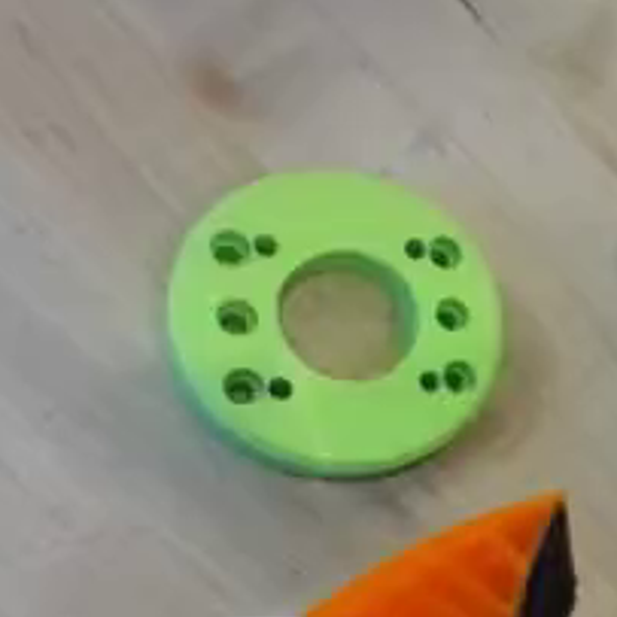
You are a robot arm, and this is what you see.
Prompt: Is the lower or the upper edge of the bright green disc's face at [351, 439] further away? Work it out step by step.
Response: Normal (right, down, forward): x=0.18, y=-0.26, z=-0.95
Result: Upper

